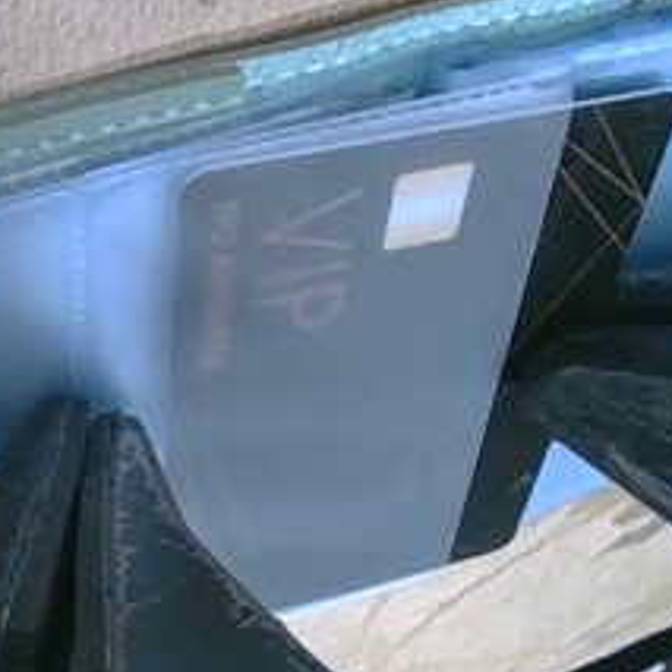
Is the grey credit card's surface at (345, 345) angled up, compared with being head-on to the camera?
nope
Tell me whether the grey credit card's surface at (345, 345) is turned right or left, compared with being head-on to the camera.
right
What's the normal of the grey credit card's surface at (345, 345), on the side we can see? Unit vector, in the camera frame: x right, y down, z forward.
(0.37, 0.70, -0.61)
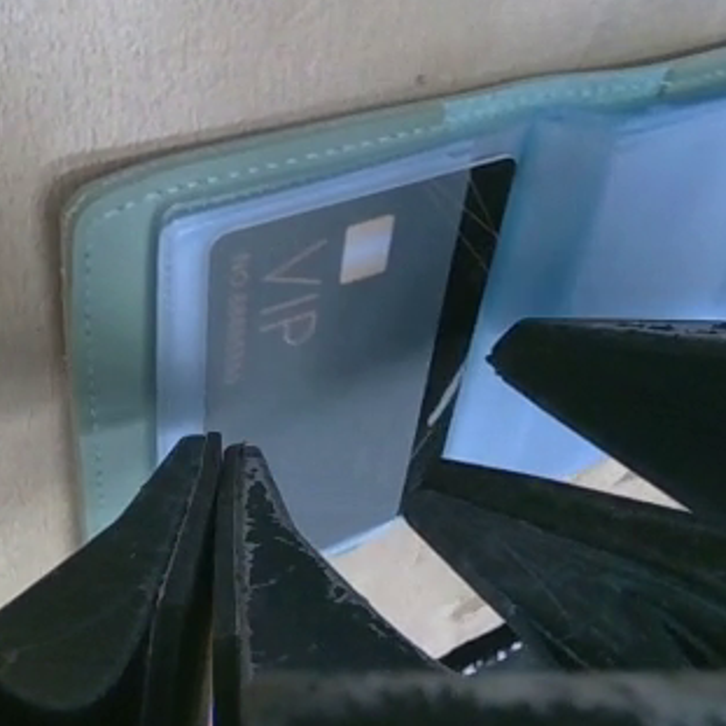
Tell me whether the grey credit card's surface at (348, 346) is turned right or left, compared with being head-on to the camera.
right
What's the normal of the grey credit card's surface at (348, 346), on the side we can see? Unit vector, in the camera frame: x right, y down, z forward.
(0.50, 0.62, -0.60)
